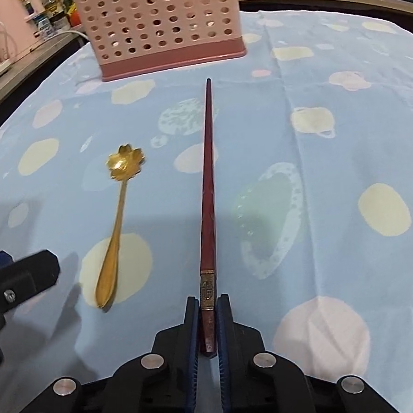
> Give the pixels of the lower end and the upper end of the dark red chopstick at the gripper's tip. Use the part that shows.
x=207, y=356 and x=209, y=78
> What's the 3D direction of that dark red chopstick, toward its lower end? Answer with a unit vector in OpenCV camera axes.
x=-0.01, y=0.77, z=-0.64
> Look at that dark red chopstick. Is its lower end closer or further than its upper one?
closer
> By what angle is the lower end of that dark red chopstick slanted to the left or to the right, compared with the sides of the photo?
0 degrees
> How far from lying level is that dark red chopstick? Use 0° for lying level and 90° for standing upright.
1 degree
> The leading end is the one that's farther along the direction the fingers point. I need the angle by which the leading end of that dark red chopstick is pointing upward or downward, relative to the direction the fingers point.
up by 41 degrees
